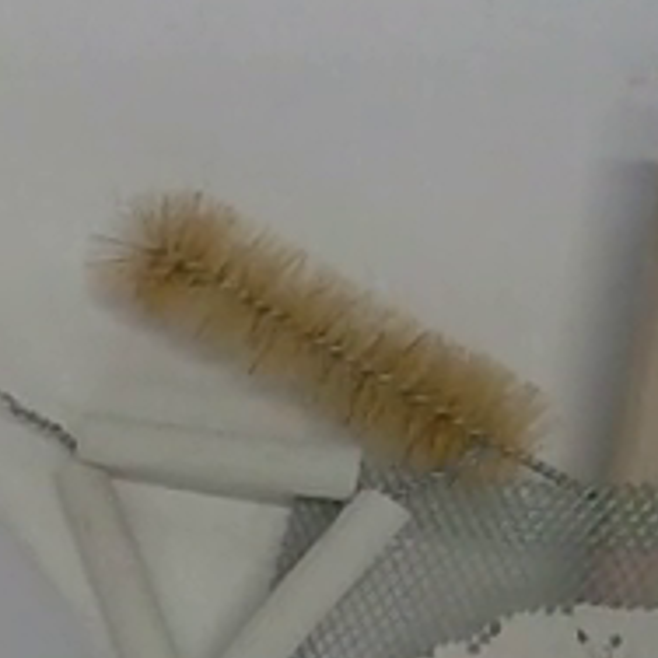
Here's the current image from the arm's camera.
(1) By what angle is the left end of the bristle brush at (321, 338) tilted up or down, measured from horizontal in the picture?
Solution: up by 31°
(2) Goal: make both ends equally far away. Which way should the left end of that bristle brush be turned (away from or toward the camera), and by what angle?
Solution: turn it toward the camera by 9°
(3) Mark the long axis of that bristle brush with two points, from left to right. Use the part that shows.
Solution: (129, 222) and (526, 461)
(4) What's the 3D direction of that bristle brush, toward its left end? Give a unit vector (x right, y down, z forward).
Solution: (-0.82, -0.54, 0.15)
